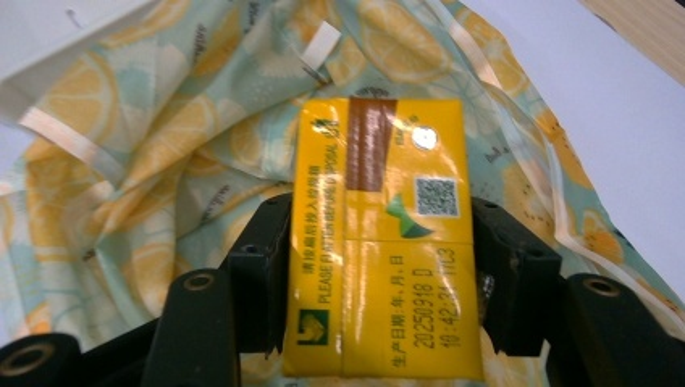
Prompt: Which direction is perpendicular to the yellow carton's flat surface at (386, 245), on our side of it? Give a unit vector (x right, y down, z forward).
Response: [0.00, -0.27, -0.96]

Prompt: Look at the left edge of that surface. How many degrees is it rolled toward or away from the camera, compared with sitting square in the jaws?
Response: 1 degree away from the camera

